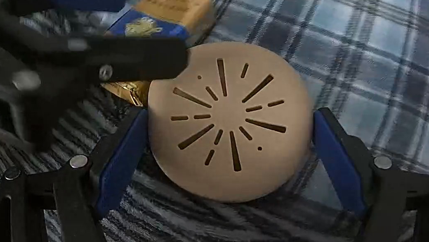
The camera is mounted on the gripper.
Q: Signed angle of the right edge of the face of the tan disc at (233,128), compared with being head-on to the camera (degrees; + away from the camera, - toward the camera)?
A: -2
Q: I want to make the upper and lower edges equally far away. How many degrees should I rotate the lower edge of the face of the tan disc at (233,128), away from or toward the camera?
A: Turn it away from the camera by 14 degrees
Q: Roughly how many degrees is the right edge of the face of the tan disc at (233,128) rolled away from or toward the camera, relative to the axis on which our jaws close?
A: Toward the camera by 3 degrees
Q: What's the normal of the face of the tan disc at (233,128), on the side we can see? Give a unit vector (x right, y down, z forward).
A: (-0.10, -0.28, -0.96)
